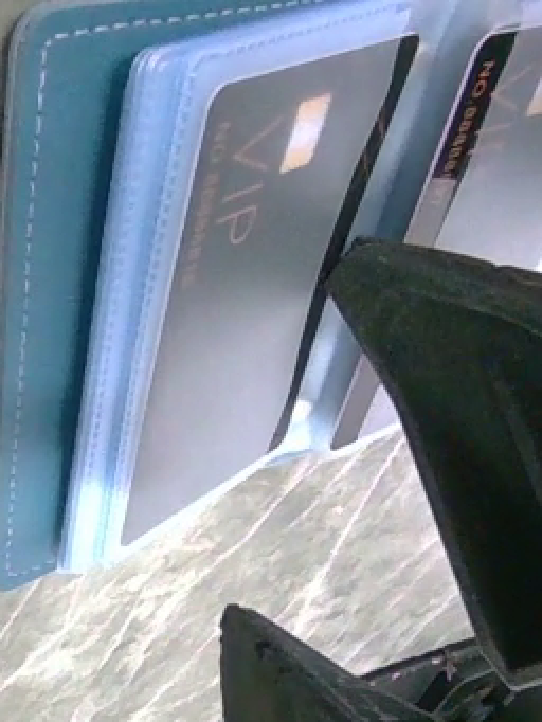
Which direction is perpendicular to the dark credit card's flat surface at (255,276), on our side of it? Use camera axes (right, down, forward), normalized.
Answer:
[0.75, 0.50, -0.44]
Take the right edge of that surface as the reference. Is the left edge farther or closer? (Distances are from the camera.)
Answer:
Closer.
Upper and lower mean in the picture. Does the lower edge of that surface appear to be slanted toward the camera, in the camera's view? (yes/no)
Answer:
No.
